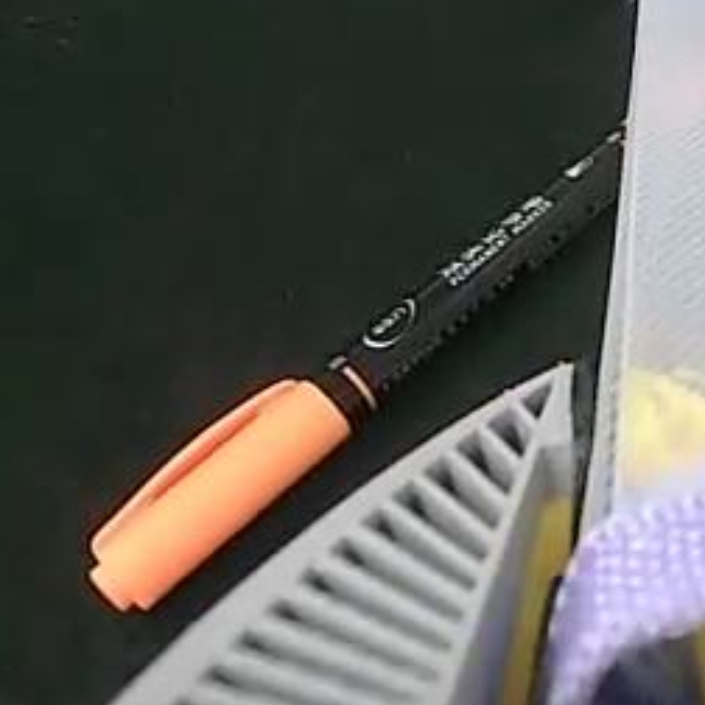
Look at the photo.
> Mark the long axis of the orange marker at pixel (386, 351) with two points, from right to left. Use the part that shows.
(636, 150) and (94, 586)
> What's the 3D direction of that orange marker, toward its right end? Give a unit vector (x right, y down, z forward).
x=0.75, y=-0.60, z=0.28
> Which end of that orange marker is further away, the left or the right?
right
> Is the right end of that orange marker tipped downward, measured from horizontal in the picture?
no
